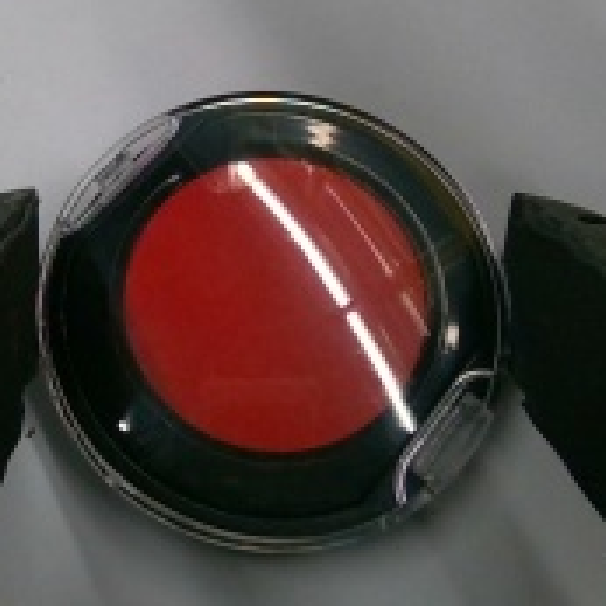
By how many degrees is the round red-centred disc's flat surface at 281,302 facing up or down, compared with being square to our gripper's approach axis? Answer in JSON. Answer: {"direction": "up", "degrees": 35}
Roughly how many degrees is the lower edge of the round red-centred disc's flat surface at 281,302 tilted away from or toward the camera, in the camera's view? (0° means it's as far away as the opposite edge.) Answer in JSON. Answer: {"direction": "toward", "degrees": 9}
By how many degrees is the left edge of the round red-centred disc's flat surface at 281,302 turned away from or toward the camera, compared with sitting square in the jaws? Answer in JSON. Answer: {"direction": "away", "degrees": 2}
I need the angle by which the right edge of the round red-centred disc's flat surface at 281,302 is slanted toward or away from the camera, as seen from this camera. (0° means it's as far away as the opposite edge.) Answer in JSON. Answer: {"direction": "away", "degrees": 4}
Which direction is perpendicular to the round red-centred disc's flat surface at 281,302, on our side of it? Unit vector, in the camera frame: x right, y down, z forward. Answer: x=0.10, y=-0.15, z=-0.98
